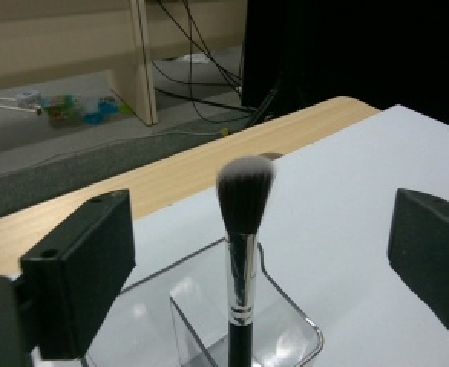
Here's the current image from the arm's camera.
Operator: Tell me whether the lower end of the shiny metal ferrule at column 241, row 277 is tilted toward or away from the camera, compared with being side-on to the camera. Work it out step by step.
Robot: Ends: lower column 243, row 325; upper column 240, row 232
Axis, upper to lower (right, down, forward): [0.04, 0.98, 0.19]
Result: Away from the camera
